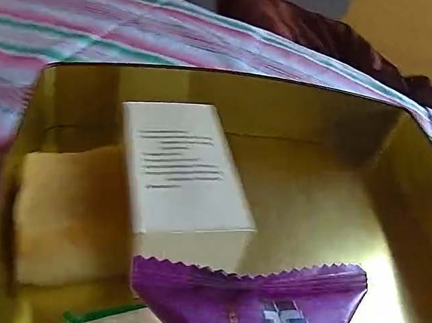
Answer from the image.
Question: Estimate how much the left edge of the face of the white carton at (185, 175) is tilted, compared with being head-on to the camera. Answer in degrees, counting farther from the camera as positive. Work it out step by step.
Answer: Normal (right, down, forward): x=0.21, y=-0.73, z=-0.65
Result: -13

